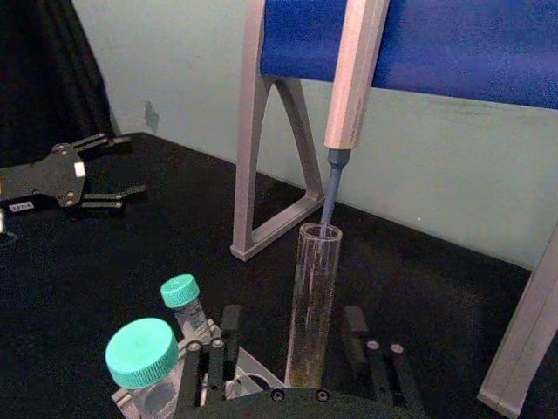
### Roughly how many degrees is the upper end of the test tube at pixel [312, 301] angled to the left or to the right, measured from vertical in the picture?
7° right

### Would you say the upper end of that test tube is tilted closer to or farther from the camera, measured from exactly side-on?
closer

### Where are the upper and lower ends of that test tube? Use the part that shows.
[321, 223] and [302, 388]

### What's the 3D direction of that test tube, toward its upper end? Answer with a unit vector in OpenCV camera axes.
[0.06, -0.93, -0.35]

